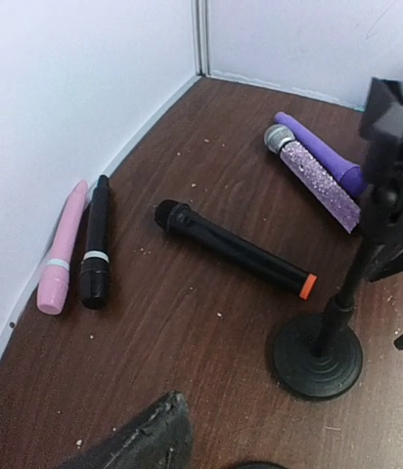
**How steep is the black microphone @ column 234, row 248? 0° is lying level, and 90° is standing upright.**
5 degrees

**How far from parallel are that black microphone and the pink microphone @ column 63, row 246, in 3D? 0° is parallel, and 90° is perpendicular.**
54 degrees

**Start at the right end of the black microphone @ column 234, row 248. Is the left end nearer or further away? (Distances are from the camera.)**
further away

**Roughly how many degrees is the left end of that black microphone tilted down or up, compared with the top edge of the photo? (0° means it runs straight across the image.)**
up by 28 degrees

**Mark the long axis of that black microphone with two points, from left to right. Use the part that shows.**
column 157, row 206 and column 312, row 288

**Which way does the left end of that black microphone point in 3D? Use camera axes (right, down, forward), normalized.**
[-0.82, -0.44, 0.37]

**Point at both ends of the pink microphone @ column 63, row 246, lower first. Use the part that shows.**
column 48, row 313 and column 83, row 180

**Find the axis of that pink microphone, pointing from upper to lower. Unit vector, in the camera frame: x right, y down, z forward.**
[0.02, 0.76, -0.65]

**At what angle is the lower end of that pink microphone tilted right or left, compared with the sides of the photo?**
left by 15 degrees

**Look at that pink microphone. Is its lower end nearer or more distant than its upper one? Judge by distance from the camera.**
nearer

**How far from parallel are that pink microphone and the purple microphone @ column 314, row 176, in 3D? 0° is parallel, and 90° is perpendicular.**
25 degrees

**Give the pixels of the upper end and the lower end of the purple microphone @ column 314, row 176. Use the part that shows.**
column 269, row 127 and column 357, row 226

